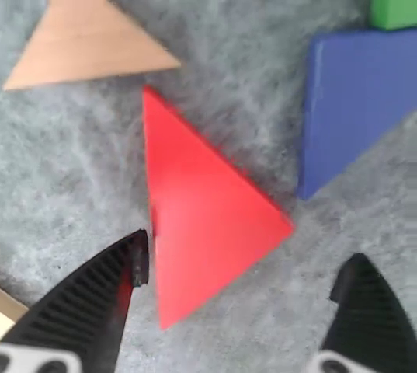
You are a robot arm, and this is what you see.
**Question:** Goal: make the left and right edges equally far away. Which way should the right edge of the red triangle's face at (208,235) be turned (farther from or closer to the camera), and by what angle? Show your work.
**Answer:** Normal (right, down, forward): x=0.04, y=0.43, z=-0.90
Result: turn it 3° closer to the camera

